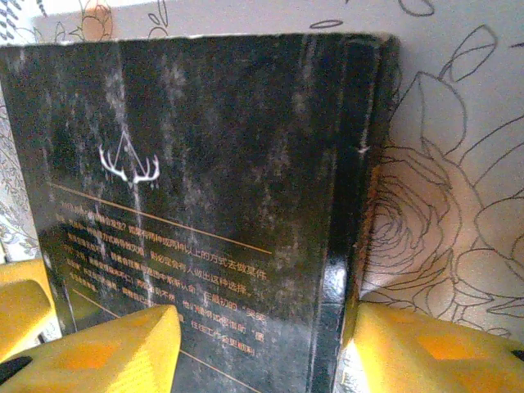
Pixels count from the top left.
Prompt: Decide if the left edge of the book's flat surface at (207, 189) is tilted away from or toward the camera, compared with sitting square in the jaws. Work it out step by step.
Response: Normal (right, down, forward): (-0.49, 0.29, -0.82)
Line between the fingertips: (1.00, -0.02, -0.01)
Result: Away.

